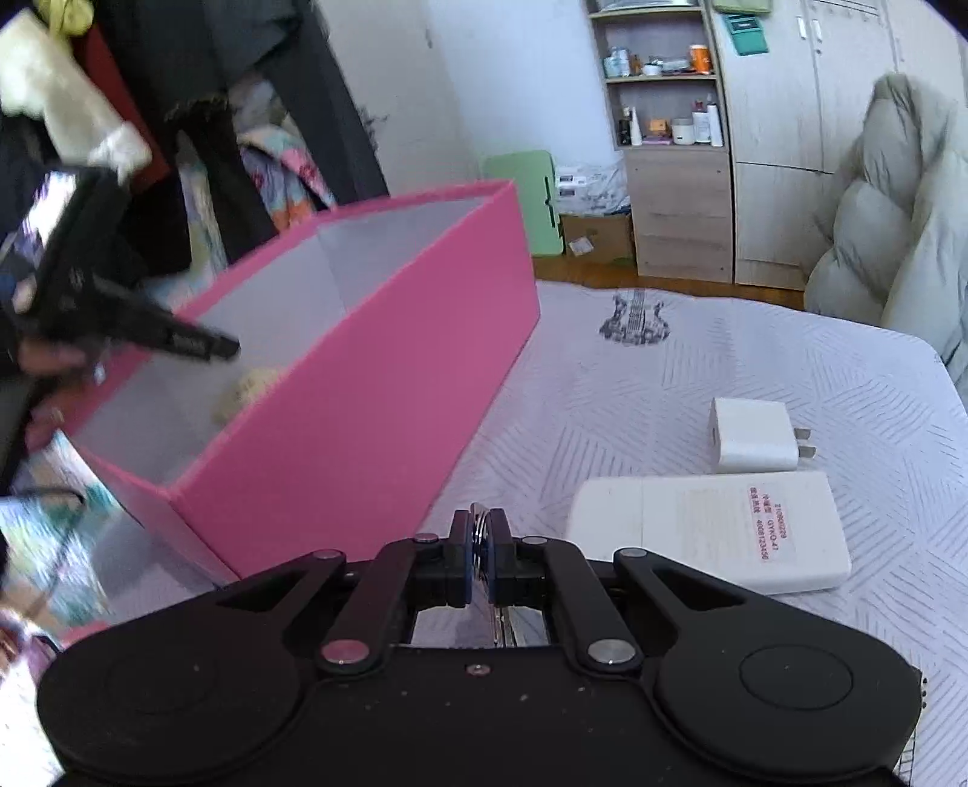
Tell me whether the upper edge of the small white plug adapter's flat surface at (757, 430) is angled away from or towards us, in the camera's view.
Away.
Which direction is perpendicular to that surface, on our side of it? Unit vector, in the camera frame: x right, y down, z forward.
(-0.20, -0.76, -0.62)
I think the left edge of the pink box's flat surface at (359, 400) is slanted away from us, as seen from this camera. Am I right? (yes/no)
No.
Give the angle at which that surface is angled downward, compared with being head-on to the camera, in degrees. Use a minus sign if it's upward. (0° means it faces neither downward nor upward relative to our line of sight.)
8
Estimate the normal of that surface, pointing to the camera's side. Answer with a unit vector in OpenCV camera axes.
(0.89, 0.09, -0.44)
